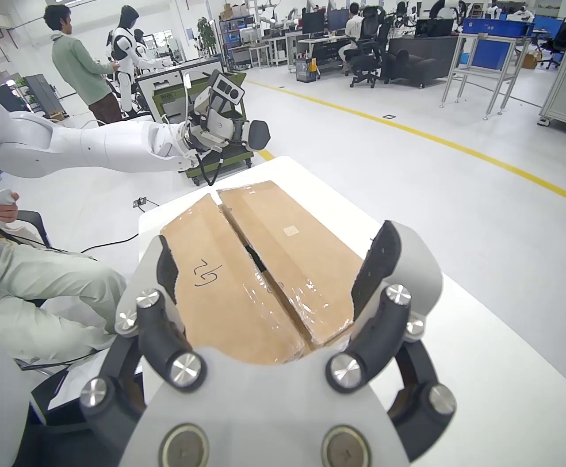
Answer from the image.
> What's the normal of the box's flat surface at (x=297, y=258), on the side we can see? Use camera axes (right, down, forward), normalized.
[-0.04, -0.73, -0.69]
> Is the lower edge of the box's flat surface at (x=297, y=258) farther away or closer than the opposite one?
closer
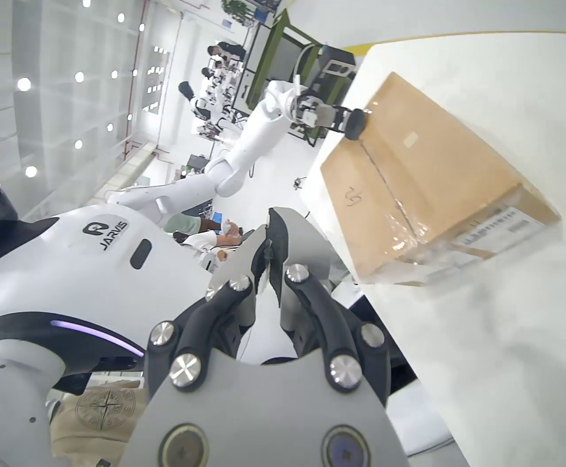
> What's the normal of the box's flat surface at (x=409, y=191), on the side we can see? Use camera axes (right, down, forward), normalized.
[-0.90, -0.18, -0.40]
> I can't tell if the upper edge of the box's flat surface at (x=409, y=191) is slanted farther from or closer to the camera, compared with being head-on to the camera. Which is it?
farther from the camera
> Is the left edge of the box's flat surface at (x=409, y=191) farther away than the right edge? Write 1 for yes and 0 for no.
1
